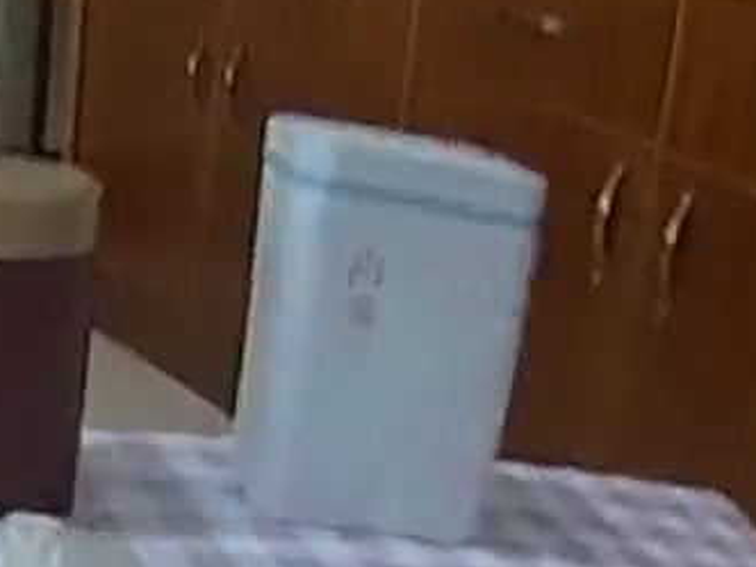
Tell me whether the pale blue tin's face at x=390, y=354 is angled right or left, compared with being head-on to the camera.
right
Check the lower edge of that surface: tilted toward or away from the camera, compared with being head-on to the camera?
away
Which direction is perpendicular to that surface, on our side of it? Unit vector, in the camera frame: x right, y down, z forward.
[0.26, 0.22, -0.94]
